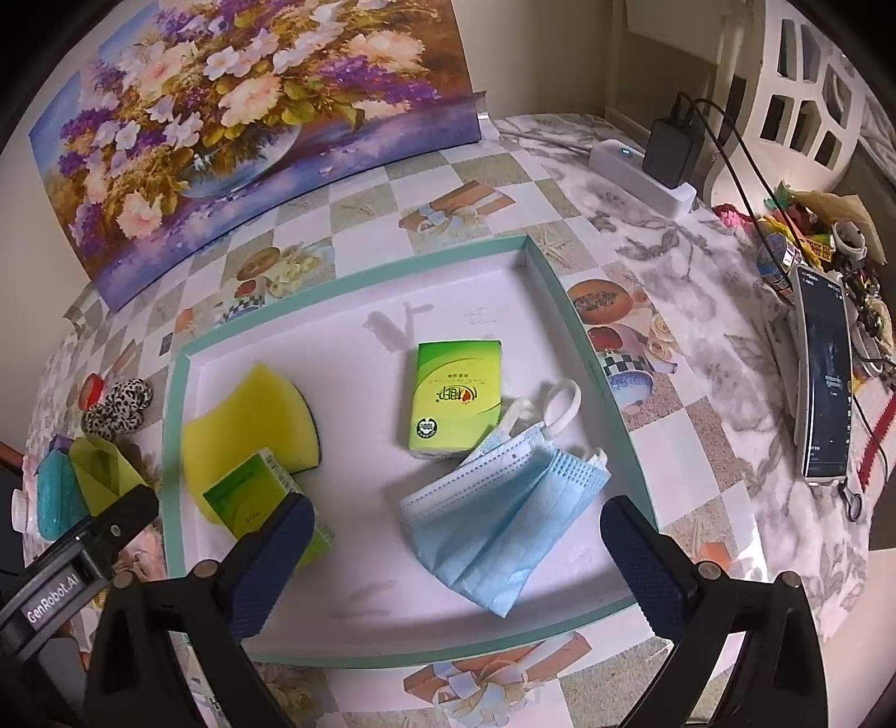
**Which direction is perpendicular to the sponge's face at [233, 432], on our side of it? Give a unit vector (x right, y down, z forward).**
(-0.13, -0.46, -0.88)

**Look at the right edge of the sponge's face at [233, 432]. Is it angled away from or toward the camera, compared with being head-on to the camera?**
toward

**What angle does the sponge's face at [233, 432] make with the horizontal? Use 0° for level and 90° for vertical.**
0 degrees

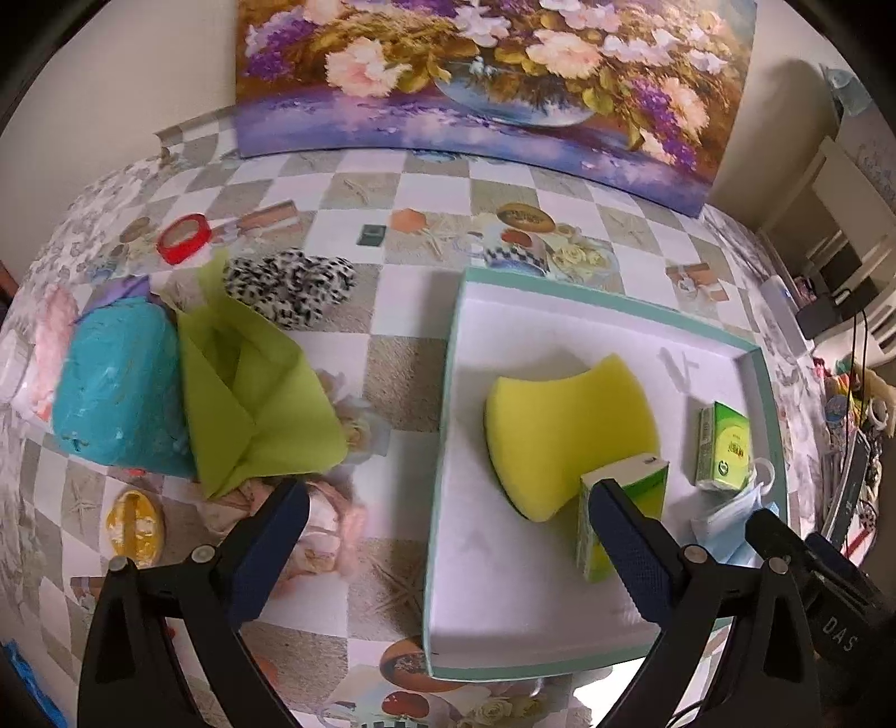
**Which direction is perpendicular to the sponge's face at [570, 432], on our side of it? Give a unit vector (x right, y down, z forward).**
(0.09, -0.42, -0.90)

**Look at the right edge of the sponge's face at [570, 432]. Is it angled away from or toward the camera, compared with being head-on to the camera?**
away

